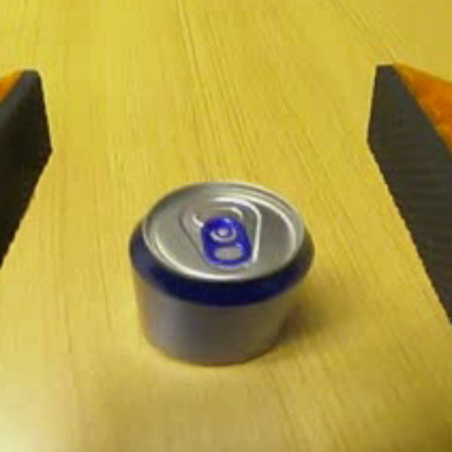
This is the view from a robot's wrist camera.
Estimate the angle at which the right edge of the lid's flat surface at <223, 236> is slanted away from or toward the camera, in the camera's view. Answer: Away by 5°.
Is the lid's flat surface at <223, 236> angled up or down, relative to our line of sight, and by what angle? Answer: Up by 19°.
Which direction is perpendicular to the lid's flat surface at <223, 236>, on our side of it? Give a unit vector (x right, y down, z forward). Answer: x=0.08, y=-0.33, z=-0.94
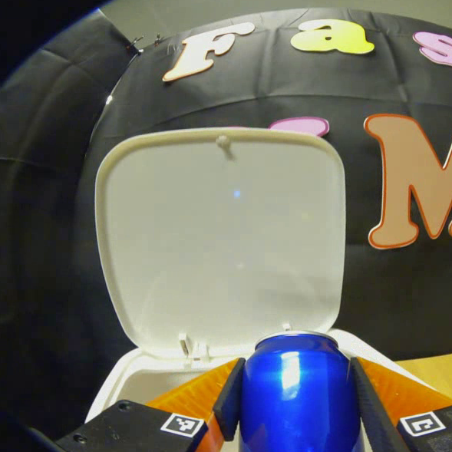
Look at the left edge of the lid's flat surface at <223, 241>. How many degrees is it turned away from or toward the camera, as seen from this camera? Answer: Toward by 2°.
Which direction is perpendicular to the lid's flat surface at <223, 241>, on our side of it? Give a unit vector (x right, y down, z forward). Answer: x=0.04, y=0.06, z=-1.00
